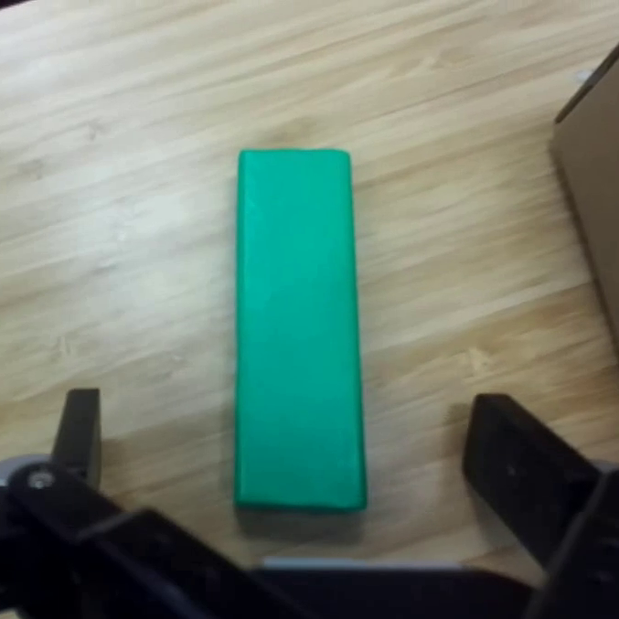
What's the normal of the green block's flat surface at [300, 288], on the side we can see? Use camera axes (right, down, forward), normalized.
(0.14, -0.29, -0.95)

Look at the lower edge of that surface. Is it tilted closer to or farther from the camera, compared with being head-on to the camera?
Closer

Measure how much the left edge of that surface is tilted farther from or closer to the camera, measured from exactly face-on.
Closer by 7°

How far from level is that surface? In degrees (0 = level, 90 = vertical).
1°

